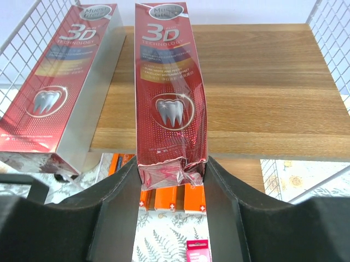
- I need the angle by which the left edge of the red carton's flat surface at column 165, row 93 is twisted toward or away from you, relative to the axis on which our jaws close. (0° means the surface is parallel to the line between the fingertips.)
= 1 degree toward
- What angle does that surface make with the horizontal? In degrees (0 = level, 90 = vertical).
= 5 degrees
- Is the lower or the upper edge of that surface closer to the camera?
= Lower
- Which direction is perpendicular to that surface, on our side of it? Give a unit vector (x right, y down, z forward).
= x=0.02, y=-0.49, z=-0.87
